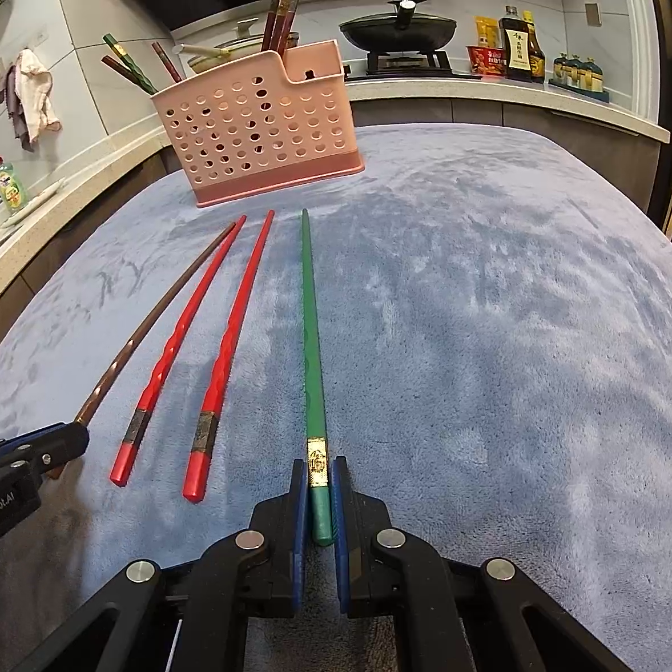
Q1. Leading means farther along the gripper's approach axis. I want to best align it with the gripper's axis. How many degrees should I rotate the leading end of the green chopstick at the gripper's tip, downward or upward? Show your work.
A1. Ends: upper [305, 209]; lower [322, 546]
Axis, lower to upper (right, down, forward): [-0.08, -0.69, 0.72]
Fingers: [-0.04, -0.12, 0.99]
Result: Turn it downward by 36°.

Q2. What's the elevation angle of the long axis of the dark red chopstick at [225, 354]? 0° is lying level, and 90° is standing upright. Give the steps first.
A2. Ends: upper [272, 210]; lower [191, 501]
Axis, lower to upper (right, down, forward): [0.01, -0.70, 0.72]
Up: [-0.18, -0.70, -0.70]
Result: 1°.

